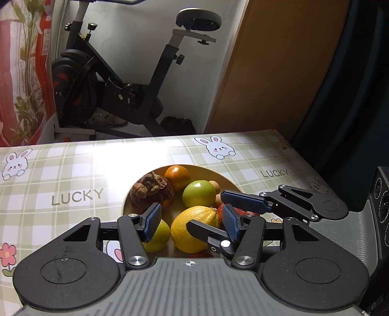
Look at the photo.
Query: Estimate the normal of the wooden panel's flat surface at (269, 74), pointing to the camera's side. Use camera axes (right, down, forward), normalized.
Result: (-0.09, 0.64, -0.77)
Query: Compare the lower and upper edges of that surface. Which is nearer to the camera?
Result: upper
